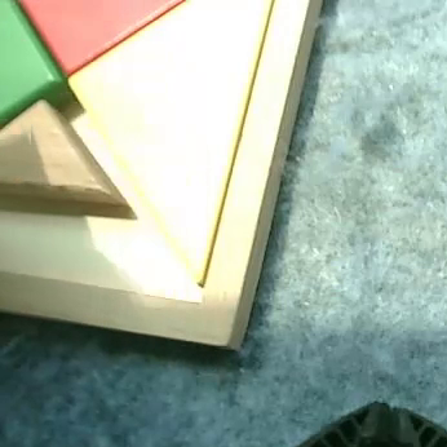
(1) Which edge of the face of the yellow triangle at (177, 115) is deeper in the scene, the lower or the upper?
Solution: upper
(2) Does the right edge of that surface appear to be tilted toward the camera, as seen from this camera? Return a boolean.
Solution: true
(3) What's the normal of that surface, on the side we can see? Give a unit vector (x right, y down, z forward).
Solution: [-0.37, -0.31, -0.88]
